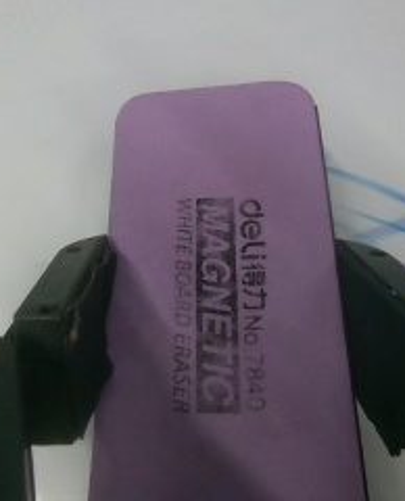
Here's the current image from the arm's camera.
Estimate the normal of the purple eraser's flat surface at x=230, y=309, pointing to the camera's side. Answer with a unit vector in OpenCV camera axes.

x=-0.06, y=-0.32, z=-0.95

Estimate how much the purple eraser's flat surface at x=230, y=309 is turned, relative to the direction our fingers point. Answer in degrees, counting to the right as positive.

-9

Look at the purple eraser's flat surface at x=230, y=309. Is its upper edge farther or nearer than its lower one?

farther

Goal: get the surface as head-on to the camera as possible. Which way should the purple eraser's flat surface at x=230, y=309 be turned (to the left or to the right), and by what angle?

0°

